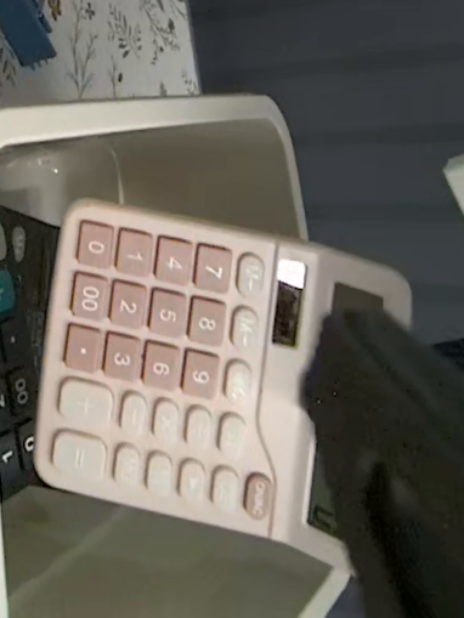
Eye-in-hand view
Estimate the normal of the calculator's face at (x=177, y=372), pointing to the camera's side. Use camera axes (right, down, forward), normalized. x=0.15, y=0.10, z=-0.98
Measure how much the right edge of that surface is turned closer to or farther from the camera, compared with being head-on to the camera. farther from the camera by 5 deg
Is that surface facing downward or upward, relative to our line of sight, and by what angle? downward by 9 deg
